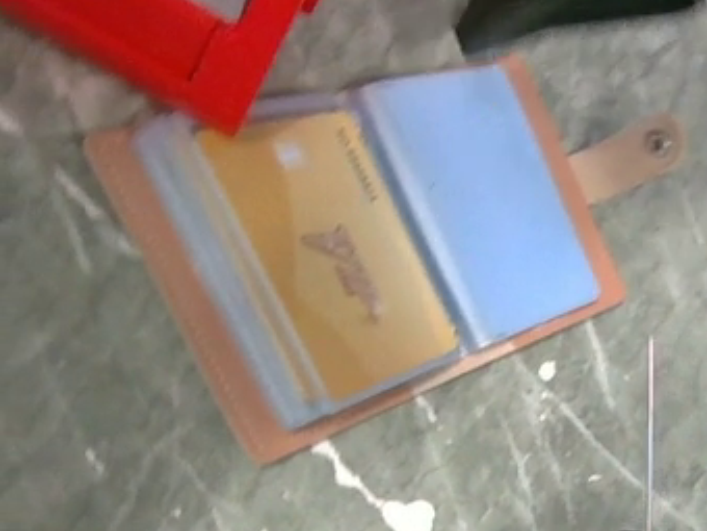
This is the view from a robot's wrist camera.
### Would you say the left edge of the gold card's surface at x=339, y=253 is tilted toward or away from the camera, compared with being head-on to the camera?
toward

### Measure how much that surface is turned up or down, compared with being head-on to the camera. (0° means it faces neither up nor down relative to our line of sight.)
21 degrees up

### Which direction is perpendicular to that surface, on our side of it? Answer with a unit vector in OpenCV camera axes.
[0.43, -0.32, -0.84]

